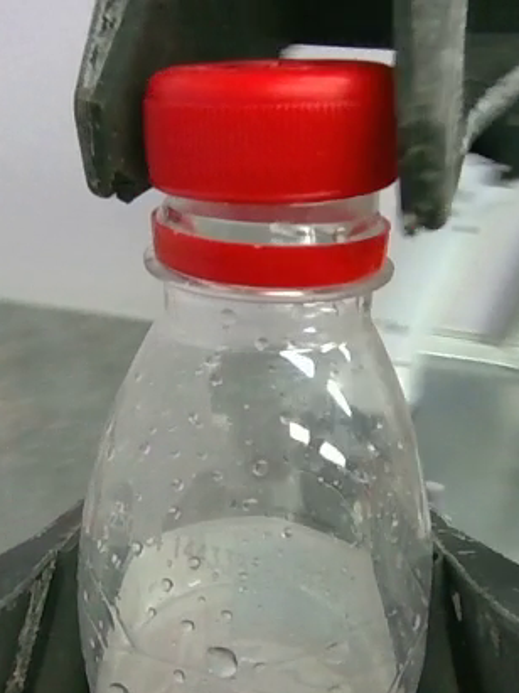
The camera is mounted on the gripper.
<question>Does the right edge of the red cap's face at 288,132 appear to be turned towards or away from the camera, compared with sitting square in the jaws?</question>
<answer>Away.</answer>
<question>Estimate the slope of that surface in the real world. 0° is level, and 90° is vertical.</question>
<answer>61°.</answer>
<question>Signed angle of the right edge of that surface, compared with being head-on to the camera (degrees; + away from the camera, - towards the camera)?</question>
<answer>18</answer>
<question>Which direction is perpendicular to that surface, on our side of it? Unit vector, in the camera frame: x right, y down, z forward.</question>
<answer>[0.26, 0.18, -0.95]</answer>
